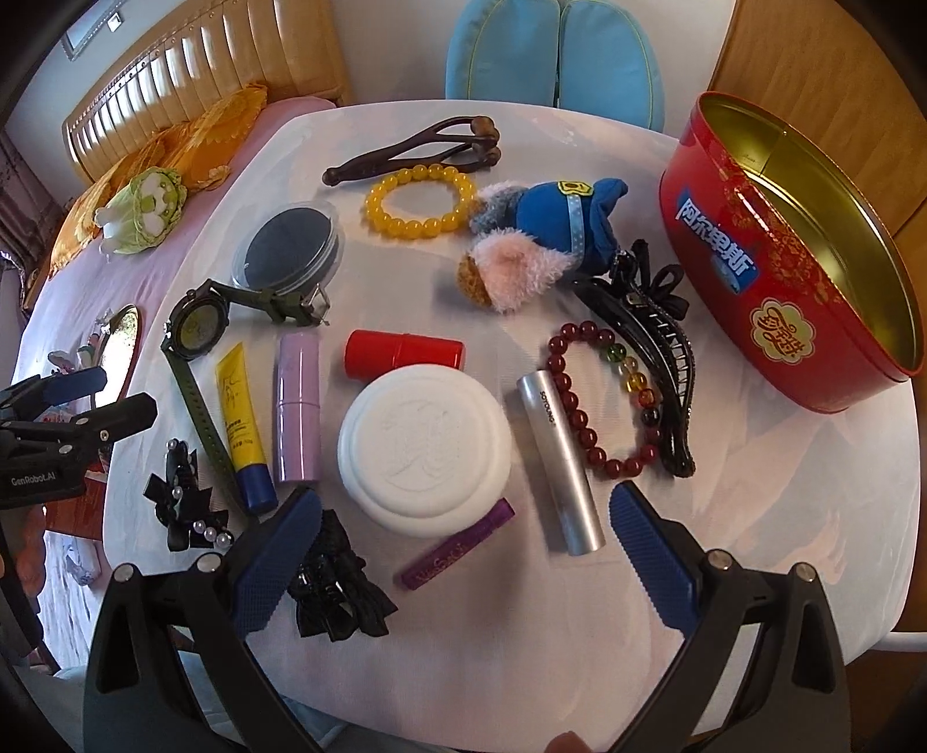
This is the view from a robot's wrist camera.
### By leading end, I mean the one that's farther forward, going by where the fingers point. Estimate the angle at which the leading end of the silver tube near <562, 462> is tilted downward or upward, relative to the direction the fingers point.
upward by 57°

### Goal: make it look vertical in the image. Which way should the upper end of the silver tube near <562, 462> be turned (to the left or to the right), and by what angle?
turn it to the right by 16°

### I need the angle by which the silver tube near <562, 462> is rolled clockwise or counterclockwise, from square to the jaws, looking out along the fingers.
counterclockwise by 17°

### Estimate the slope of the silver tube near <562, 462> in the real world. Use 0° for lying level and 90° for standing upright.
1°

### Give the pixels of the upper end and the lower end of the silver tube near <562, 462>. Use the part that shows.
<534, 372> and <587, 553>

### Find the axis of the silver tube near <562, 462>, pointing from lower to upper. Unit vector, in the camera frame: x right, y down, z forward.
x=-0.25, y=-0.91, z=0.33

